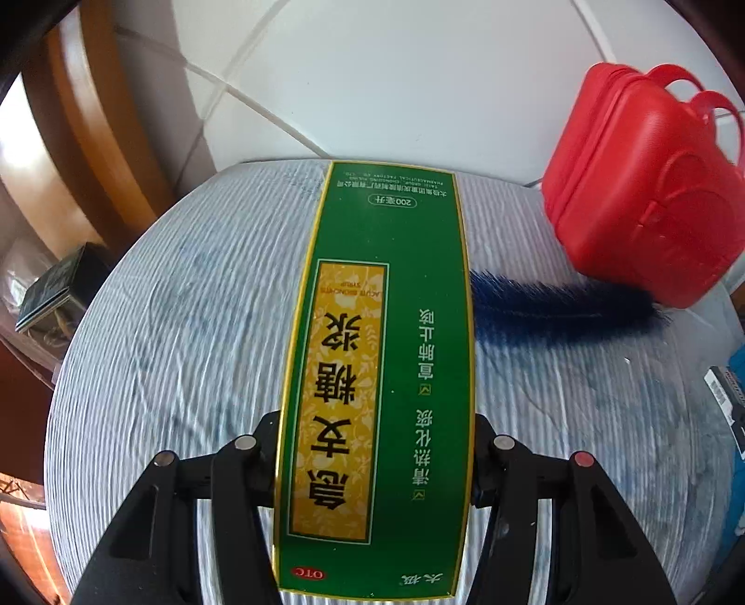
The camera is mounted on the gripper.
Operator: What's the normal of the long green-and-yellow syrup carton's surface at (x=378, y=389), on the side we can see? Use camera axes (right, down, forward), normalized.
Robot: [0.03, -0.45, -0.89]
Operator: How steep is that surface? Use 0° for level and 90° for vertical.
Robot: 5°.
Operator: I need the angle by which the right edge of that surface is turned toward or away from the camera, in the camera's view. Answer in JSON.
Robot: {"direction": "away", "degrees": 3}
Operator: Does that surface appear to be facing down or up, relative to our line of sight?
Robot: Up.
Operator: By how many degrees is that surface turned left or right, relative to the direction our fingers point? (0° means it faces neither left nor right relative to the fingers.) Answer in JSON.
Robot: {"direction": "right", "degrees": 1}
